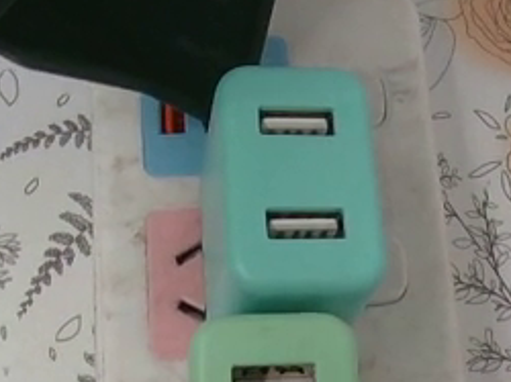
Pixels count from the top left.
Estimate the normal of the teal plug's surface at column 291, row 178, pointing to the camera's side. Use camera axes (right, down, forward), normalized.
(0.06, -0.53, -0.84)

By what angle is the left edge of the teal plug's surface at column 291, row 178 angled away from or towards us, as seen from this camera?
Towards by 7 degrees

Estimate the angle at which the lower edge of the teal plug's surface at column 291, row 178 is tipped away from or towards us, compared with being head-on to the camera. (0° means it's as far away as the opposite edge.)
Towards by 33 degrees

